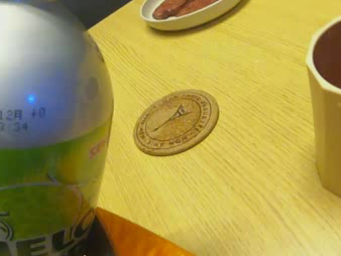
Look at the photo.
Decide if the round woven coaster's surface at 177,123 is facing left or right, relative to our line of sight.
Left.
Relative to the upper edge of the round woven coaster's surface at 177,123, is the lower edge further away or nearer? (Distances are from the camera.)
Nearer.
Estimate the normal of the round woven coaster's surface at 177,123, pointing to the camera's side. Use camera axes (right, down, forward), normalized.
[-0.39, -0.61, -0.69]
